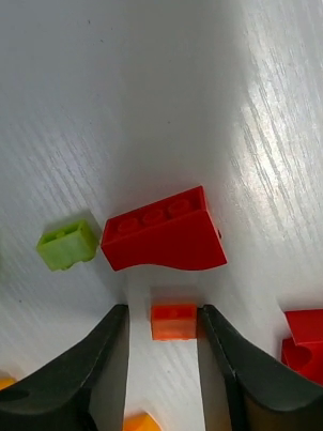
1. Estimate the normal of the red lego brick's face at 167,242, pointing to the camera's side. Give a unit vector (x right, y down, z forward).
[-0.02, 0.45, -0.89]
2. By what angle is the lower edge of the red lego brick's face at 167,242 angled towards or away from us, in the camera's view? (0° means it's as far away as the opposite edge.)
30 degrees away from us
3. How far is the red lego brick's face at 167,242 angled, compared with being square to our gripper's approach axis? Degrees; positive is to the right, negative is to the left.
-1
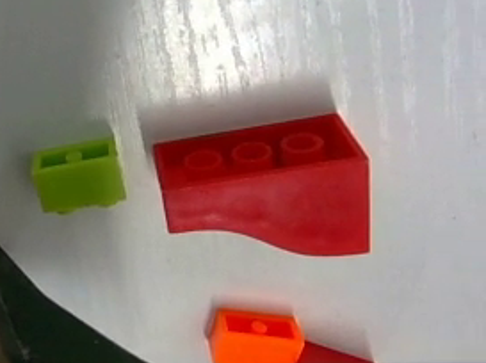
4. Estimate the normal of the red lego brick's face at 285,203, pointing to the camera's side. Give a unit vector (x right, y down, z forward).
[0.19, 0.51, -0.84]
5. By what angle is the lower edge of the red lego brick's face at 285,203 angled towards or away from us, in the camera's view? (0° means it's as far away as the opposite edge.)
33 degrees away from us
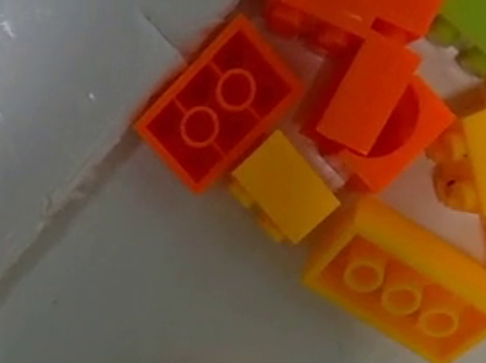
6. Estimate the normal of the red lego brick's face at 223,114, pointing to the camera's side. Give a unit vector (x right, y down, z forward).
[0.05, 0.00, -1.00]
